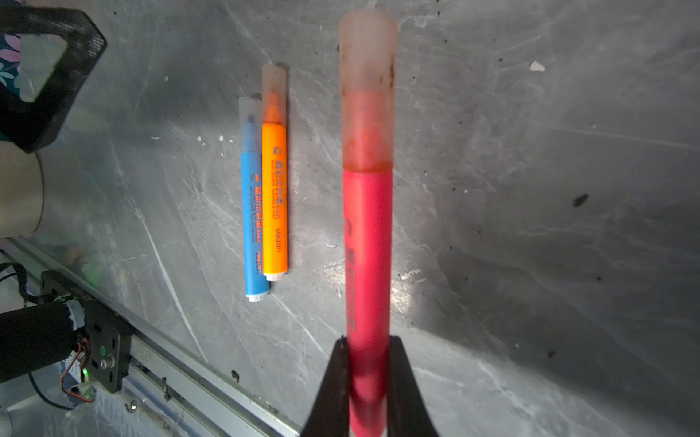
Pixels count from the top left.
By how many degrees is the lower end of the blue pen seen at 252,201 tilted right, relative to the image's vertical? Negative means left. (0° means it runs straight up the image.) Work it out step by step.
Ends: lower 254,301; upper 250,97
Result: 1

